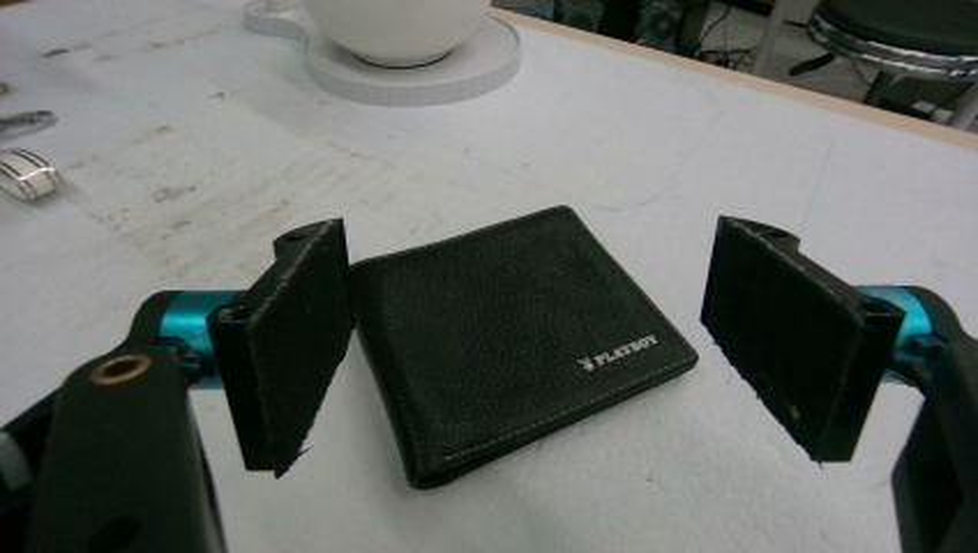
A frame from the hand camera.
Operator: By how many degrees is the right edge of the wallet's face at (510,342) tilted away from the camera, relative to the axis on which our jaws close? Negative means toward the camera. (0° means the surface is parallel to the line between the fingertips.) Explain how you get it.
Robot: Normal (right, down, forward): (0.03, -0.70, -0.72)
Line between the fingertips: (1.00, 0.01, 0.01)
Result: 1
